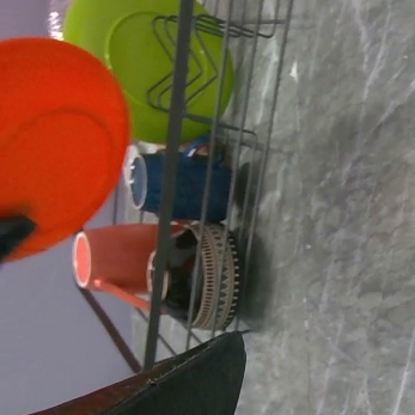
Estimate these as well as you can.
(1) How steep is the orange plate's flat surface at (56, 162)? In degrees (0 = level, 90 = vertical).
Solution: 68 degrees
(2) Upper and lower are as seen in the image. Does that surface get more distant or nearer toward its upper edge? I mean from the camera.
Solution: Nearer
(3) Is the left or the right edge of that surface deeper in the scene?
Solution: Right
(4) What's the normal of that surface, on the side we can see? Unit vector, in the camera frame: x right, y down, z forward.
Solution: [0.64, 0.52, -0.57]
